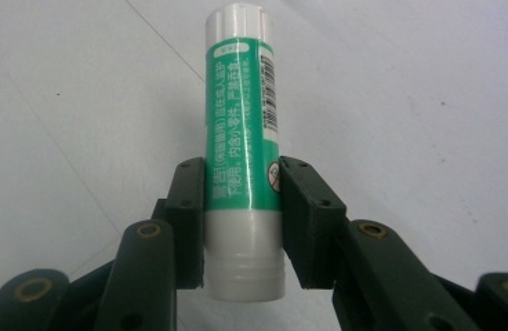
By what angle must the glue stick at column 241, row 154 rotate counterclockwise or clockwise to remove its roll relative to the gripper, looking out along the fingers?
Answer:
turn it 2° clockwise
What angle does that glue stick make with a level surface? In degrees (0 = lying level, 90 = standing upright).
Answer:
5°
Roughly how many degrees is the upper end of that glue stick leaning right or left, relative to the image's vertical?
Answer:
2° left
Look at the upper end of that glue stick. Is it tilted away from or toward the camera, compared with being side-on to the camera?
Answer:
away
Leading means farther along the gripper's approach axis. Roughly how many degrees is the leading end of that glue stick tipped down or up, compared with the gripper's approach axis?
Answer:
61° up
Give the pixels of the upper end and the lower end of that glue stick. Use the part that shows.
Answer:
column 234, row 3 and column 246, row 301
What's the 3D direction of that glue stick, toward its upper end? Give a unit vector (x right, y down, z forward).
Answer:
(-0.05, -0.98, 0.18)
